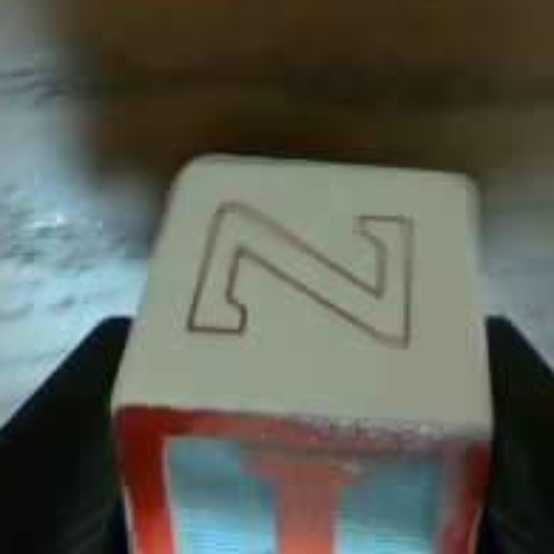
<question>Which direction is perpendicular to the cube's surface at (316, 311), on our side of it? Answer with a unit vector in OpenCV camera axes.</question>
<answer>(0.02, -0.70, -0.71)</answer>
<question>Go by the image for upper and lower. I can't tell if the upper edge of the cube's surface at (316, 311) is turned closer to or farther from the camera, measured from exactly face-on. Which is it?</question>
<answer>farther from the camera</answer>
